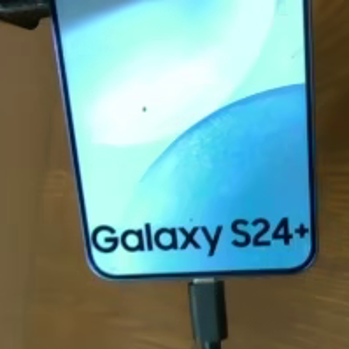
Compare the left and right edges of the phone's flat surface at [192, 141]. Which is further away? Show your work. Normal (right, down, forward): (-0.20, 0.05, -0.98)
Result: left
